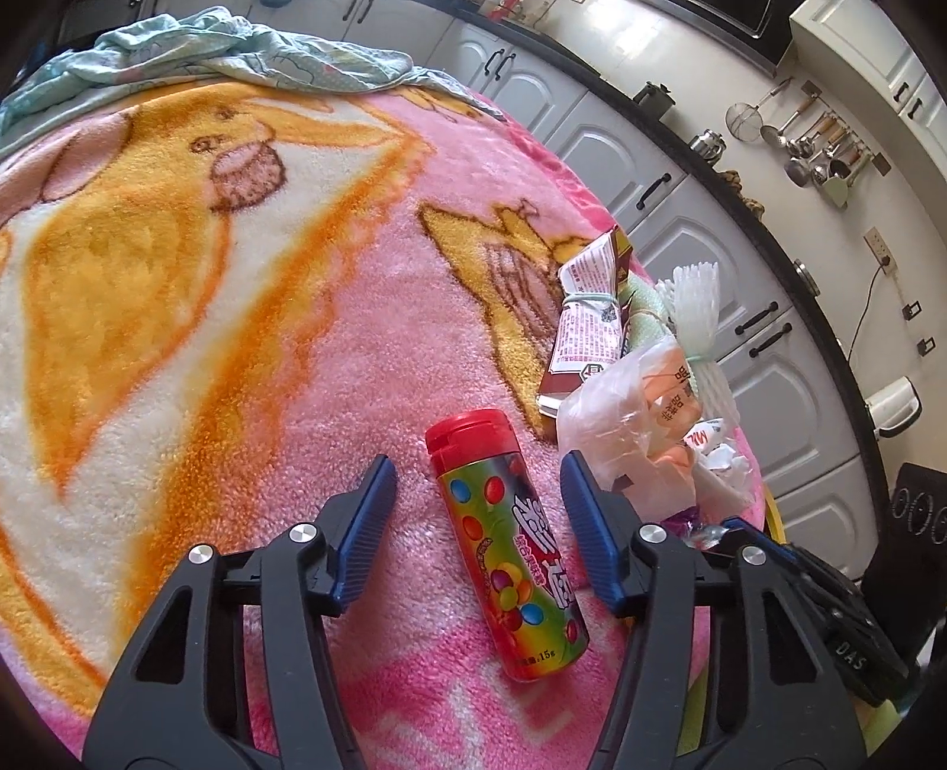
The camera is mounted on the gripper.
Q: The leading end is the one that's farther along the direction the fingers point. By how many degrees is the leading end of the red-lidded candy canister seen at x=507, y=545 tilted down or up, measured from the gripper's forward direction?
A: 51° up
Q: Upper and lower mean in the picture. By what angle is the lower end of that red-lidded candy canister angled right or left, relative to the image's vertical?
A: 19° right
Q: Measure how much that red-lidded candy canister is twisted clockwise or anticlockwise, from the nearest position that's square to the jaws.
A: 22° anticlockwise
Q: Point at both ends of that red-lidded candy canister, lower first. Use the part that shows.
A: x=551, y=674 and x=463, y=412
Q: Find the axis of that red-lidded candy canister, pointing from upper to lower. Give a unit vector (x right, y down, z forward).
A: [0.30, 0.88, -0.36]
